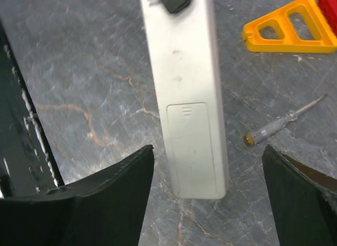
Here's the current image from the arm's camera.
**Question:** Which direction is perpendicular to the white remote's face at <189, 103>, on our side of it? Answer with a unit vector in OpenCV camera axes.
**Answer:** x=-0.36, y=0.25, z=-0.90

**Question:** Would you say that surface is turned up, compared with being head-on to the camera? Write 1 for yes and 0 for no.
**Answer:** 0

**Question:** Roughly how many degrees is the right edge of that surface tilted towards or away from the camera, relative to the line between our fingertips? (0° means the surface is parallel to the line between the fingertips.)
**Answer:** 11° towards

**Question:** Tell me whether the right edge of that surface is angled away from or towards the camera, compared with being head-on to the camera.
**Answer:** Towards

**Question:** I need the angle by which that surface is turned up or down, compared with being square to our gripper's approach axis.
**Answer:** 36° up

